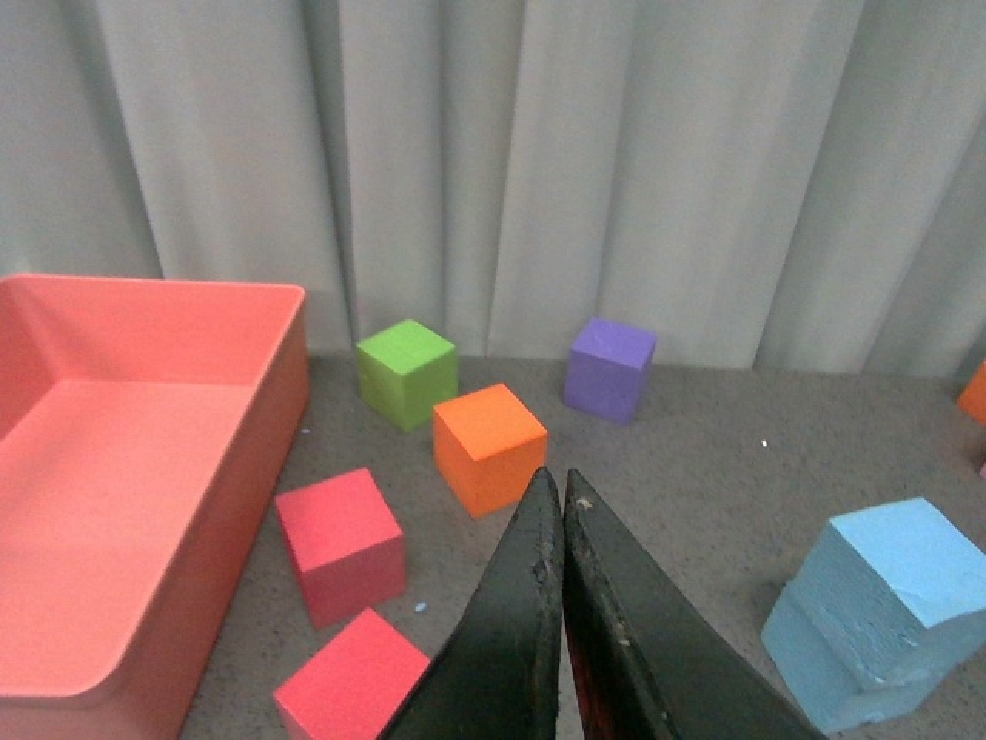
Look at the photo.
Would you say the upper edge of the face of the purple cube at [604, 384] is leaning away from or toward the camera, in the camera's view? toward
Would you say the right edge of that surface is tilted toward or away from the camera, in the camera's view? toward
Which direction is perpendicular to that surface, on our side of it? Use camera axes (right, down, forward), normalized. (-0.45, 0.52, -0.73)
